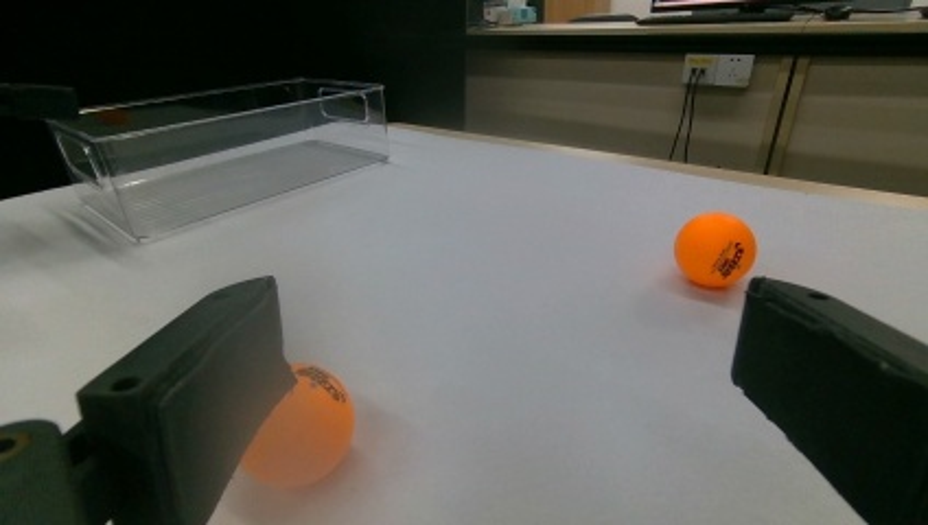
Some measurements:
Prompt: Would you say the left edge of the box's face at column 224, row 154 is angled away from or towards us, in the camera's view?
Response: towards

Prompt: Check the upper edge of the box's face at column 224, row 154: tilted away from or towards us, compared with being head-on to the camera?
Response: towards

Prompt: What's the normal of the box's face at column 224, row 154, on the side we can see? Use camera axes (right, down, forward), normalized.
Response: [0.76, 0.44, -0.49]

